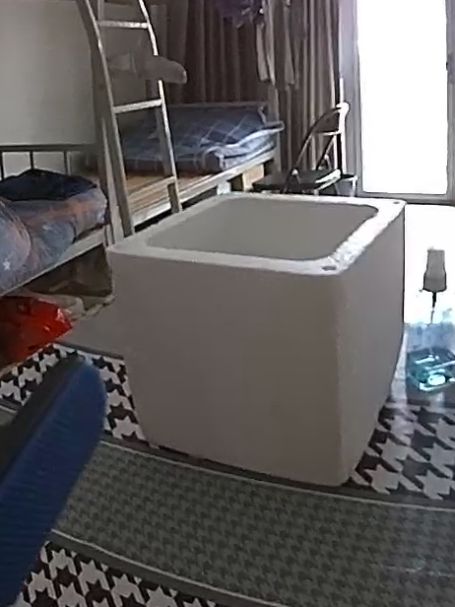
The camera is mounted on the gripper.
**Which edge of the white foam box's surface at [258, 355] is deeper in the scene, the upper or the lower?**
Lower

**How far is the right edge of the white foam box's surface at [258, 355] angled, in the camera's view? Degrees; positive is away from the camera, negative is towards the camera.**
-28

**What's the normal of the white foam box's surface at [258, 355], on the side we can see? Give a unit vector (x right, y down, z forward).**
x=-0.47, y=0.39, z=-0.79

